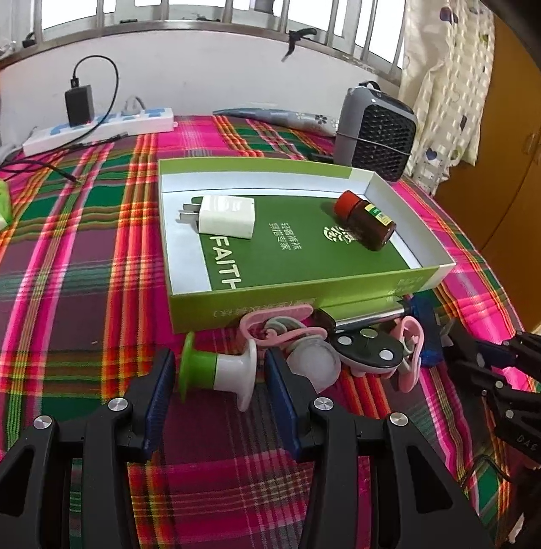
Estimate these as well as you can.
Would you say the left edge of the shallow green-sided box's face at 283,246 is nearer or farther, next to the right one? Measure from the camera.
nearer
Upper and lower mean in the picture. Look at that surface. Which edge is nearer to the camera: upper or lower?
lower
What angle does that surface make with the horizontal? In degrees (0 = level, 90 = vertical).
1 degree
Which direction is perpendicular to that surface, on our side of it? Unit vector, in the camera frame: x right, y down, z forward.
(0.24, -0.64, -0.73)
